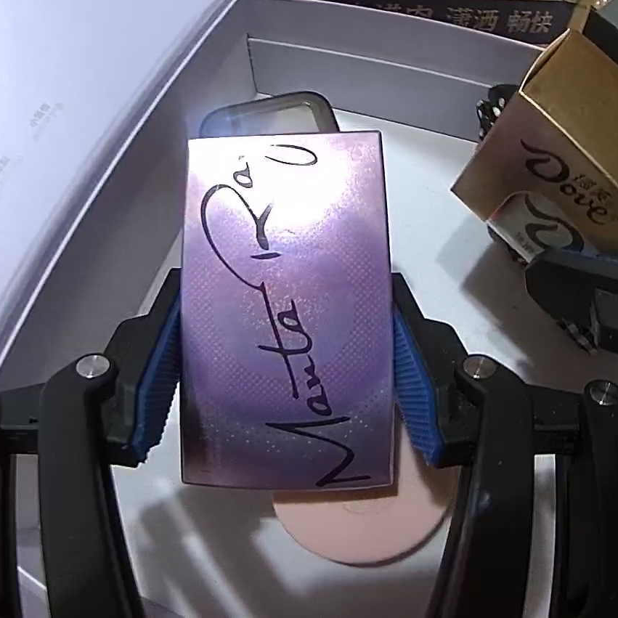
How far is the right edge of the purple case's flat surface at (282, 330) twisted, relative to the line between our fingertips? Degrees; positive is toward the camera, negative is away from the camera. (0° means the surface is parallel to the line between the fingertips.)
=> 4
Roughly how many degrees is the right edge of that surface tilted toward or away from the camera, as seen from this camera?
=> 3° toward
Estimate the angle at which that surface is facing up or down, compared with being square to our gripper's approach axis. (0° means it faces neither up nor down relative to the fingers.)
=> 33° up
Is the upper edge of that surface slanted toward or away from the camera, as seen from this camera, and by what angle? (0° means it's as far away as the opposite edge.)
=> 3° toward
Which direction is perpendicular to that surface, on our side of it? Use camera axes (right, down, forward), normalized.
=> [0.00, 0.01, -1.00]
